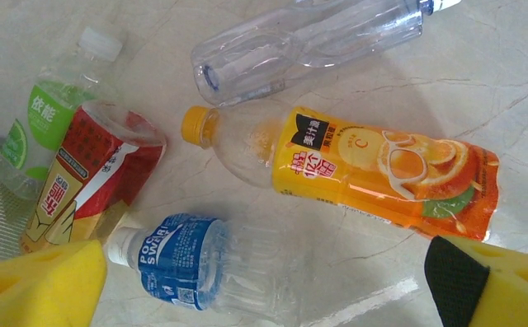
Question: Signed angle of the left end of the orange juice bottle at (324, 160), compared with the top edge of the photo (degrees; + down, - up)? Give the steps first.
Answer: Ends: left (183, 119); right (495, 209)
Result: -16

